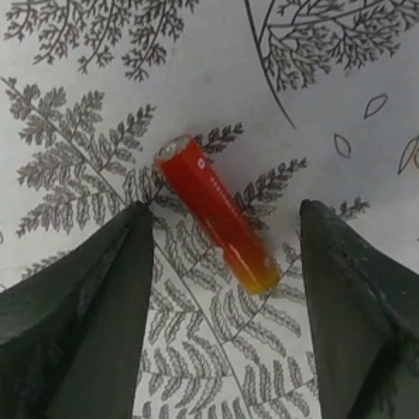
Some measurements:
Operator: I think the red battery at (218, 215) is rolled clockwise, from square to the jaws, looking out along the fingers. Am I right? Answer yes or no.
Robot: No.
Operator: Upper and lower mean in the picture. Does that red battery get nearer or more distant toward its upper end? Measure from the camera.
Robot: Nearer.
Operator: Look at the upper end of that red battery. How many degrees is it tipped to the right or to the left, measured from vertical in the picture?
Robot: Left by 35°.
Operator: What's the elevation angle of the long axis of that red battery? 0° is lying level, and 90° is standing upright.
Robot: 1°.
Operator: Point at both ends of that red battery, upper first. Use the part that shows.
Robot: (168, 142) and (270, 289)
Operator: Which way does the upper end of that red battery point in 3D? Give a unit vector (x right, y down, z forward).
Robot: (-0.53, -0.75, -0.40)
